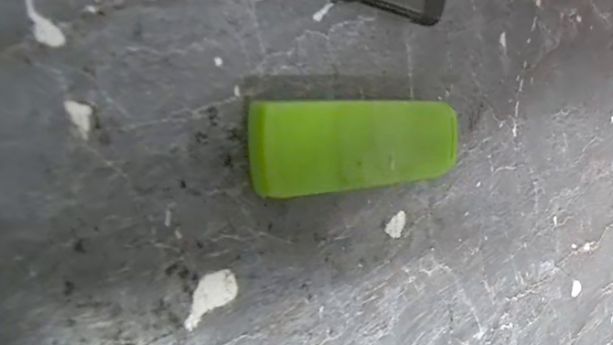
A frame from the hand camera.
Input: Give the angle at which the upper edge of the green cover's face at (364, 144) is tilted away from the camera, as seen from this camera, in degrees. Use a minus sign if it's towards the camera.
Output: -5
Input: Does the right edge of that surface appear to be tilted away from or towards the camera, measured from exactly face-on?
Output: Away from the camera
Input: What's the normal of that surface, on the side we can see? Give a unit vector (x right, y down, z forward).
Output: [0.60, 0.09, -0.80]
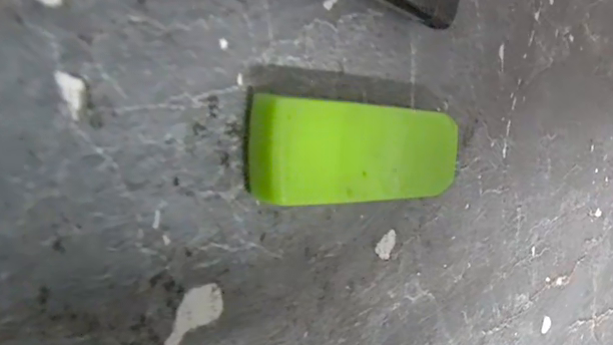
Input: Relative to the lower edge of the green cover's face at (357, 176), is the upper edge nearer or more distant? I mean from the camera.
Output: Nearer
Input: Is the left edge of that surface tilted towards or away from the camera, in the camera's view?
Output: Towards the camera
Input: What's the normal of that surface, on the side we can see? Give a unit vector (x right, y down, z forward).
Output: [0.70, 0.13, -0.70]
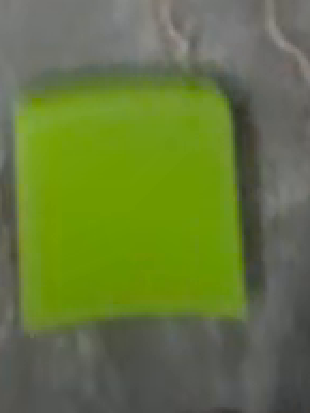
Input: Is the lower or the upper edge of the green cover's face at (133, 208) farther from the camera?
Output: The lower edge
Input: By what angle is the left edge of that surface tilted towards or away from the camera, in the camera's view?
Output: 4° towards the camera
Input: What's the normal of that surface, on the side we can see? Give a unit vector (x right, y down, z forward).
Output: [0.09, 0.34, -0.94]
